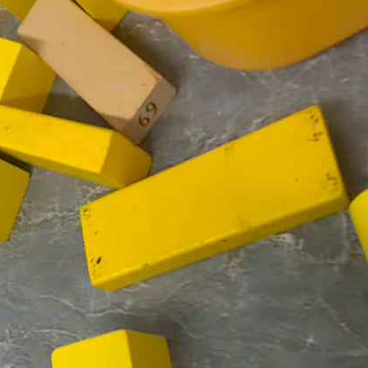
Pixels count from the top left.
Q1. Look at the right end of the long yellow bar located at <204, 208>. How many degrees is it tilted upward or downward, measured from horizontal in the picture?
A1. Up by 22 degrees.

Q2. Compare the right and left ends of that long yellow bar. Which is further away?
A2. Left.

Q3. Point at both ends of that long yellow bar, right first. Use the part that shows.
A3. <335, 154> and <83, 257>

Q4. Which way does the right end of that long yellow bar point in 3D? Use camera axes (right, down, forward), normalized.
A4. x=0.89, y=-0.36, z=-0.27

